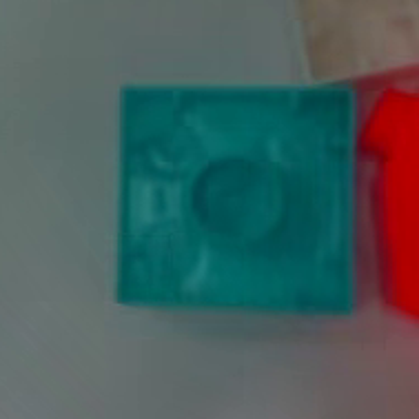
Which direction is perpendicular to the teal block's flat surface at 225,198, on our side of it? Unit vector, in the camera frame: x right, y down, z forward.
(0.02, -0.08, -1.00)
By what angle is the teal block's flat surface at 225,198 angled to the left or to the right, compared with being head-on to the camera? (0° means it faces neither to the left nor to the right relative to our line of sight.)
2 degrees right.
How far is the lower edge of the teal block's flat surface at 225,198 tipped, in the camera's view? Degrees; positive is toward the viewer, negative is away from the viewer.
5
